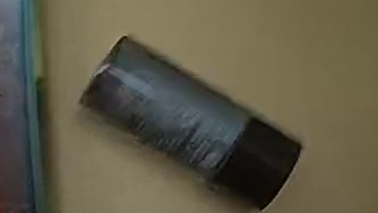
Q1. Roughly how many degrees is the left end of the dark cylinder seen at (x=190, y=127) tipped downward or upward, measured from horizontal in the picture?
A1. up by 34°

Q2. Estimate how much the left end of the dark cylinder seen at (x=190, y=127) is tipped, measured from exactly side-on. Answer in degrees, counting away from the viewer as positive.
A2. -1

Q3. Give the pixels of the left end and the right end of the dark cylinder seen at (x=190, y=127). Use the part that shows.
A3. (x=98, y=65) and (x=283, y=187)

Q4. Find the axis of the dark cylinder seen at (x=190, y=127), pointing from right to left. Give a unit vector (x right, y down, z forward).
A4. (-0.83, -0.56, -0.01)

